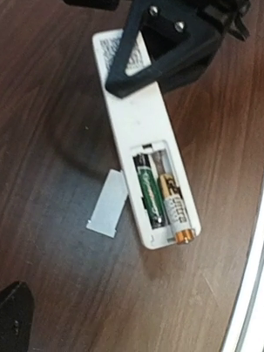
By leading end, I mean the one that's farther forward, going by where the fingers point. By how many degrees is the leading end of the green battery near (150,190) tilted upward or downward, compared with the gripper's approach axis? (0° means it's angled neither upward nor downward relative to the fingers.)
52° up
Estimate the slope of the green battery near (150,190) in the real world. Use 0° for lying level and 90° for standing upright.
9°
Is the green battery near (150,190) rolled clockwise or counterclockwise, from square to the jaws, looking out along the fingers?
CCW
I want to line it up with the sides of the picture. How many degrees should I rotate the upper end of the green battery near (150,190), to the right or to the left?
turn it 17° right
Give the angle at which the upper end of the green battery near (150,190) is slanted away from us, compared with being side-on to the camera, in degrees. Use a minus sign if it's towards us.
6
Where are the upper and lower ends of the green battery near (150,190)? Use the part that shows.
(139,154) and (160,226)
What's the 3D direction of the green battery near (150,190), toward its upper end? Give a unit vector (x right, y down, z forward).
(-0.27, -0.95, 0.16)
